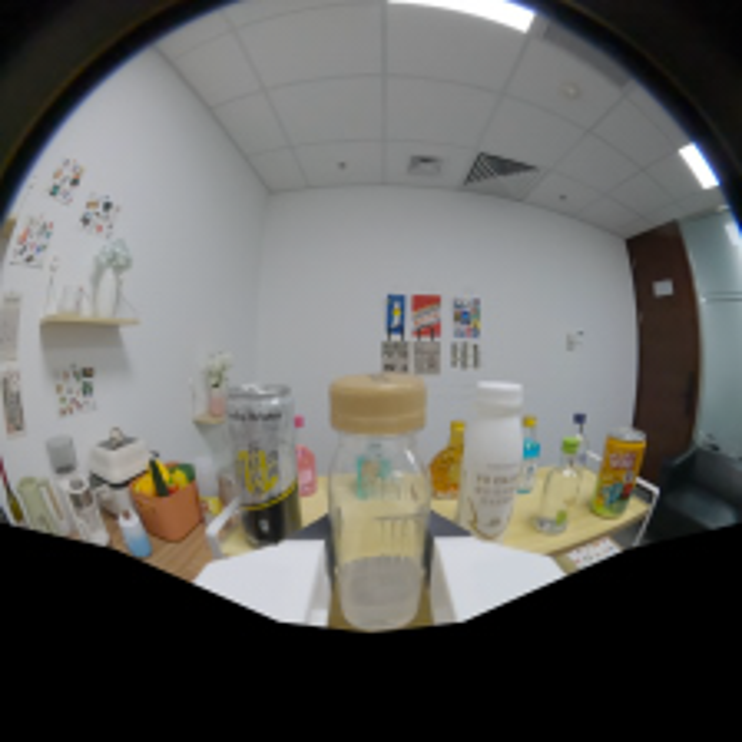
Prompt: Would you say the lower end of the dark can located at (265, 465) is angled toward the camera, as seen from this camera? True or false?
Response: False

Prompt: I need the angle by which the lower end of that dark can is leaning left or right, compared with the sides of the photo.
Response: Right by 7 degrees

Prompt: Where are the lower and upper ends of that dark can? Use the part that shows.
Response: (277, 543) and (258, 386)

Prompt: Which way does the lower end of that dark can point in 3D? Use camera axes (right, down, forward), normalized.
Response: (0.00, 1.00, 0.08)

